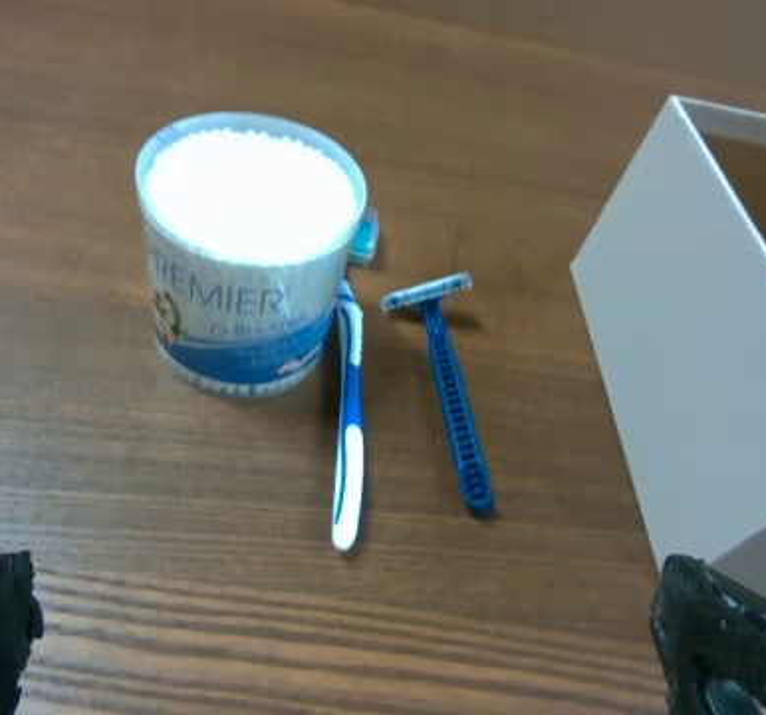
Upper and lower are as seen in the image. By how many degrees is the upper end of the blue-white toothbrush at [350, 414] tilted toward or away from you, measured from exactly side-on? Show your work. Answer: Ends: upper [352, 281]; lower [349, 551]
Axis, lower to upper (right, down, forward): (-0.02, -0.79, 0.61)
Result: 35° away from me
